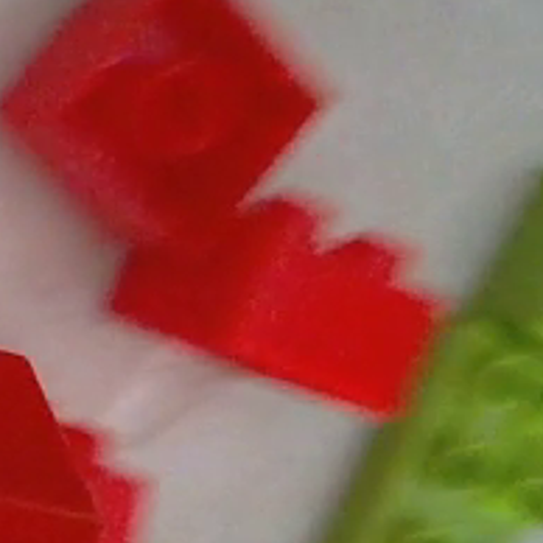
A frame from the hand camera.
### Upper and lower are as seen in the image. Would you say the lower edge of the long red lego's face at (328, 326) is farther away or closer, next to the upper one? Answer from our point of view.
Farther away.

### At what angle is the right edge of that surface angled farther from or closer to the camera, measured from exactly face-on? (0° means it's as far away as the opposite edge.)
40° farther.

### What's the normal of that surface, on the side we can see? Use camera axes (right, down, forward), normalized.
(0.61, 0.13, -0.79)

